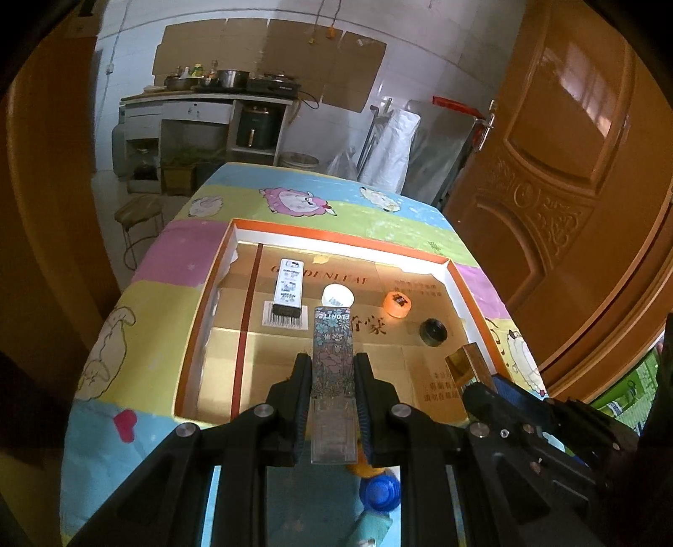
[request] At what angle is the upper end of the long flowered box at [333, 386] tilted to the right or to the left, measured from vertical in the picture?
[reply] 0 deg
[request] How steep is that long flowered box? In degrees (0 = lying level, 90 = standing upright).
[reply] 10 deg
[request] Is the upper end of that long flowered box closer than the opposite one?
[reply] no
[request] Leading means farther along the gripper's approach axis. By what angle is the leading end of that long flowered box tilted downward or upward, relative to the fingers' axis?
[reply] 39 deg upward
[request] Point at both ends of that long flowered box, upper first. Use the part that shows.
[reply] [334, 306] and [333, 465]
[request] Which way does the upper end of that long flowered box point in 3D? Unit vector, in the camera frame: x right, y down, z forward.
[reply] [0.00, -0.76, 0.65]
